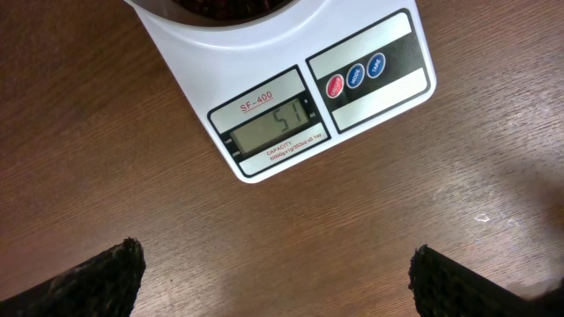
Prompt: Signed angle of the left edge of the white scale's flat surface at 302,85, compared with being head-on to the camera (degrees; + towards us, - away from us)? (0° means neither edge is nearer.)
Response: 6

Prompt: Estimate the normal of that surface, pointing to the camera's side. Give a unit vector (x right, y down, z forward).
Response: (0.03, 0.37, -0.93)

